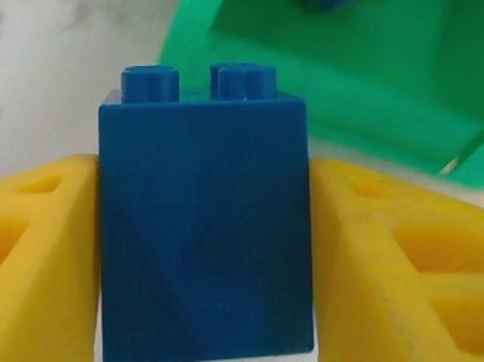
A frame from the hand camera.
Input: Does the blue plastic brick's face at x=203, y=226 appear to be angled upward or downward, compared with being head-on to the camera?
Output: Down
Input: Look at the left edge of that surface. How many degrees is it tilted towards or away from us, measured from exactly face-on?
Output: Towards by 3°
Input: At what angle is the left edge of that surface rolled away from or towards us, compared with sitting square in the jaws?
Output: Towards by 4°
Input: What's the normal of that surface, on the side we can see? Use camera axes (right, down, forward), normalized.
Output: x=0.12, y=0.22, z=-0.97
